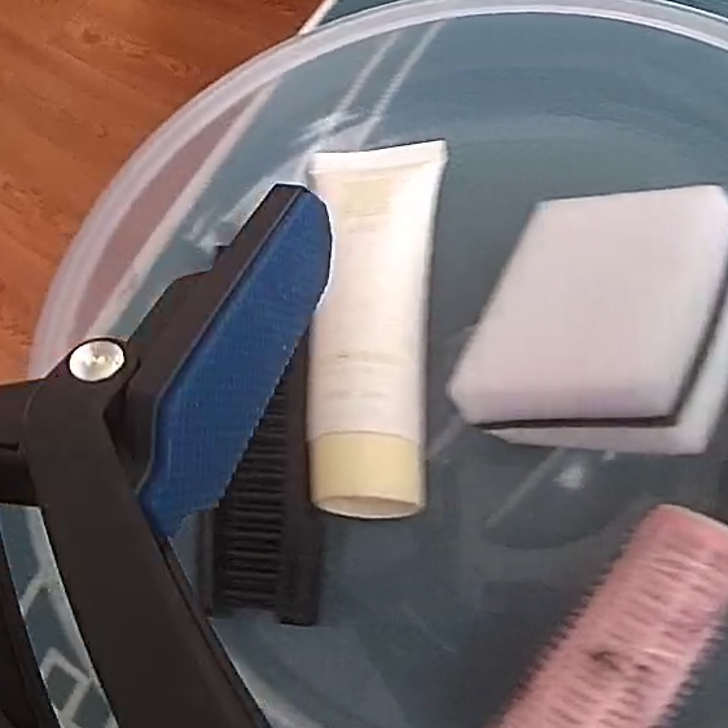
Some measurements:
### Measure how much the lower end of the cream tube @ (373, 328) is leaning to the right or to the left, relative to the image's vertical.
to the left by 3 degrees

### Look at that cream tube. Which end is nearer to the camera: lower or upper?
the lower end

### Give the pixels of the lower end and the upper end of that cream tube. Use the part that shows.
(367, 519) and (388, 135)

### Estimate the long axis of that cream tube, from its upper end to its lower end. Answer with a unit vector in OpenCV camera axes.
(-0.07, 0.91, -0.42)

